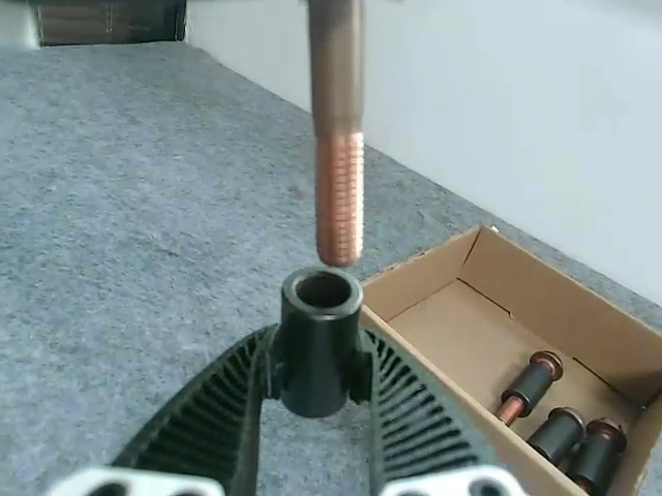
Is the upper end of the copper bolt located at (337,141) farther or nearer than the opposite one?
nearer
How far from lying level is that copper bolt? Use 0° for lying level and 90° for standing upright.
71 deg
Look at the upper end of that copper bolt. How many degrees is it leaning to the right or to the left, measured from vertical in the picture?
1 deg to the left
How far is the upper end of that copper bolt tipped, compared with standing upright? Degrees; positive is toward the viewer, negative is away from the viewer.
-13
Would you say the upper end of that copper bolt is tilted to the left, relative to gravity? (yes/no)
yes
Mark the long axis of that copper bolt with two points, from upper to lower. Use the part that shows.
(334,0) and (340,266)
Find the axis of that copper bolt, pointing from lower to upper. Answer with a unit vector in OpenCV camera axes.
[-0.03, -0.93, -0.37]
